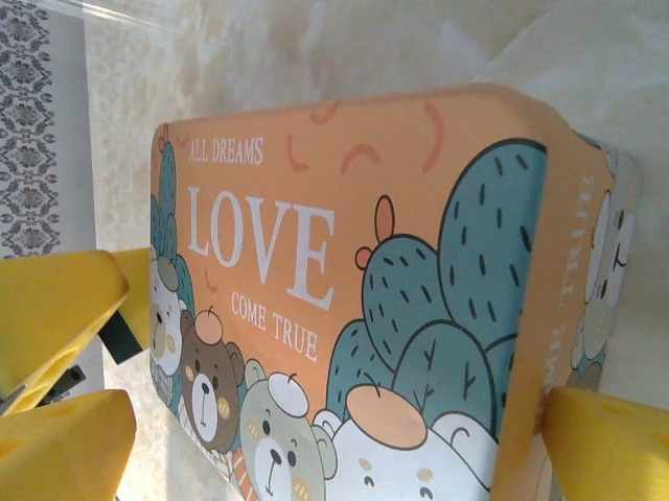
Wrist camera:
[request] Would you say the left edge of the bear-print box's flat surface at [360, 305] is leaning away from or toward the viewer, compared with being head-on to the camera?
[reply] away
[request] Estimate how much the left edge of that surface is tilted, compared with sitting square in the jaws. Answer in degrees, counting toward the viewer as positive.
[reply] -48
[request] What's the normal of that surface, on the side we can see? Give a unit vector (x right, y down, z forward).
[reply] x=-0.74, y=0.06, z=-0.67
